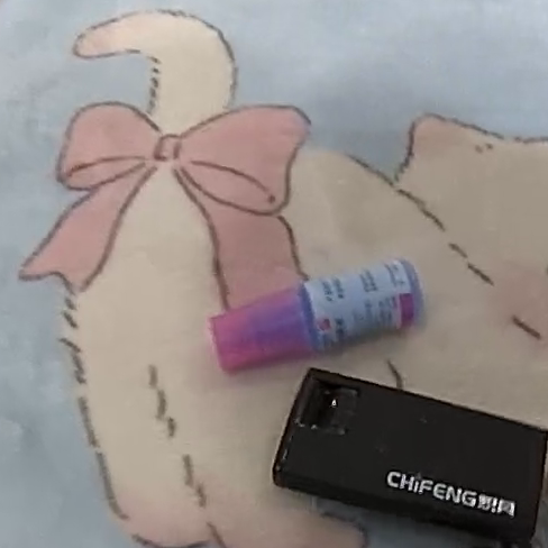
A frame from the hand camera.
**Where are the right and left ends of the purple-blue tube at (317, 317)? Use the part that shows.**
(421, 288) and (214, 350)

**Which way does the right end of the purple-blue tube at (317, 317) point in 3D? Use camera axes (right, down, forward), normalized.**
x=0.96, y=-0.27, z=0.00

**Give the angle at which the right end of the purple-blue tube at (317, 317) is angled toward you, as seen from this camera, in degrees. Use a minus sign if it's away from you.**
-2

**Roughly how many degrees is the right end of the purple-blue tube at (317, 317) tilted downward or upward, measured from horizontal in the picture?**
up by 17°

